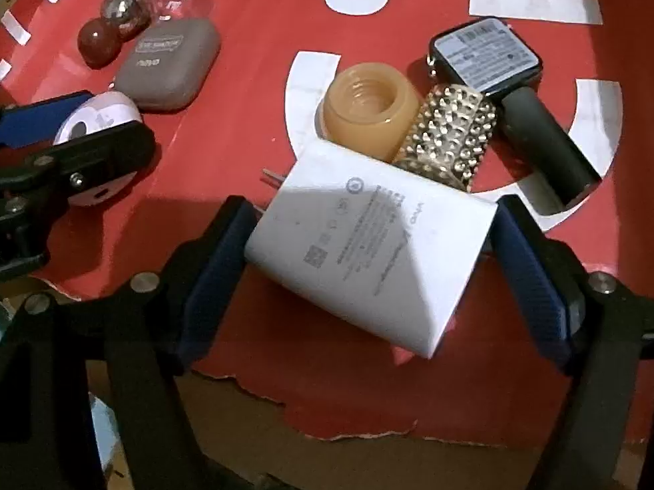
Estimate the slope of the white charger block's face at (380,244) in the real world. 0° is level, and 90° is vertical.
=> 1°.
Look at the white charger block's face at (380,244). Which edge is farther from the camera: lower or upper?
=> Upper.
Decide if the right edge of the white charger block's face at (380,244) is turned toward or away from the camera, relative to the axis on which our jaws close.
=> Toward.
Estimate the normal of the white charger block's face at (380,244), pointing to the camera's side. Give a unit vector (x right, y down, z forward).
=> [-0.24, -0.31, -0.92]
